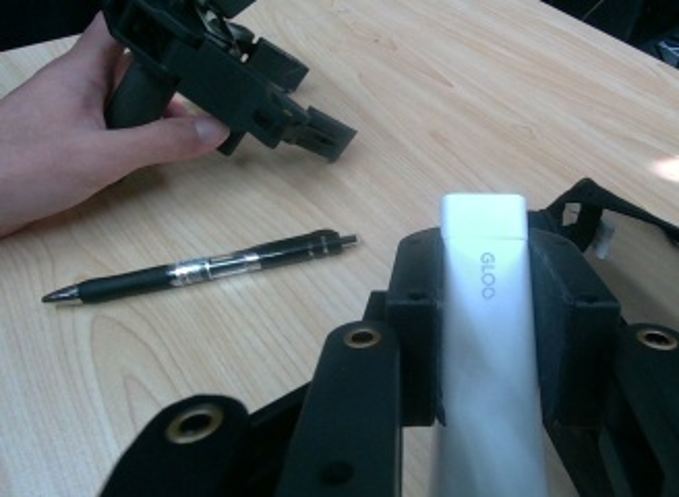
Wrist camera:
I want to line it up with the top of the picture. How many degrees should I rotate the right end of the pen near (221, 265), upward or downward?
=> Turn it 12 degrees down
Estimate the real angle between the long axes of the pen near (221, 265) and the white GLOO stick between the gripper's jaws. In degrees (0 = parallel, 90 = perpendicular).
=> 72 degrees
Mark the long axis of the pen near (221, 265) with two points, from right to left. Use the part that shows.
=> (357, 236) and (42, 303)
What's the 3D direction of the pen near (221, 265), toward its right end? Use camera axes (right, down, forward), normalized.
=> [0.97, -0.21, 0.07]
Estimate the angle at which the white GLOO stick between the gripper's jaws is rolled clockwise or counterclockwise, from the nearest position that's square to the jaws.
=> 0 degrees
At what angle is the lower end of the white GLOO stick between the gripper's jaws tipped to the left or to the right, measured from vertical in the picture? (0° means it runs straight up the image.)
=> 2 degrees right
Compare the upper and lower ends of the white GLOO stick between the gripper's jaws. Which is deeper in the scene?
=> Upper
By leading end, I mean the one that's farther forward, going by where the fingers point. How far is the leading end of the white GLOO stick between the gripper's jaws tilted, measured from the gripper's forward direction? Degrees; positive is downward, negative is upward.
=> -51
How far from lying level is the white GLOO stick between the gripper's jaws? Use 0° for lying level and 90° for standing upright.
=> 18 degrees
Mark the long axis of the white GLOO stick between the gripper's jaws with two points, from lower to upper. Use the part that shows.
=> (494, 496) and (484, 193)
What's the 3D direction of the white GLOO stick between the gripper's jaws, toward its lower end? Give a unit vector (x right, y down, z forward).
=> [-0.08, 0.93, -0.35]
